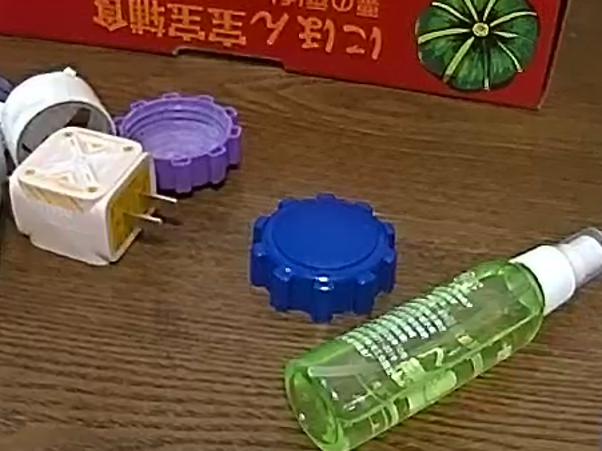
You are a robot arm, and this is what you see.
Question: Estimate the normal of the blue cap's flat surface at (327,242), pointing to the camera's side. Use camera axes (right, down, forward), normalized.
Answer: [0.05, -0.76, -0.65]

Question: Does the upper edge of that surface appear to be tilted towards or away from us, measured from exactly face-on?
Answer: Away

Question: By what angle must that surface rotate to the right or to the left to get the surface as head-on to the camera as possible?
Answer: Turn it 6° left

